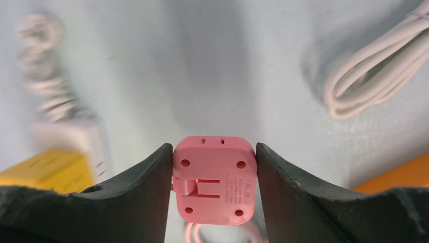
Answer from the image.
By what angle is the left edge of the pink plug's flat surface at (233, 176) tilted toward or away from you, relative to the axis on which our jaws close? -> Away by 4 deg.
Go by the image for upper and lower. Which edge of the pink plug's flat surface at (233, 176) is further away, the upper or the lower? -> Lower.
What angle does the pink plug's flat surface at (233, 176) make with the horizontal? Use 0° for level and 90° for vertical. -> 12 deg.
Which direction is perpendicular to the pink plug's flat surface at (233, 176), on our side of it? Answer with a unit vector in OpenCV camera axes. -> [-0.07, 0.33, -0.94]
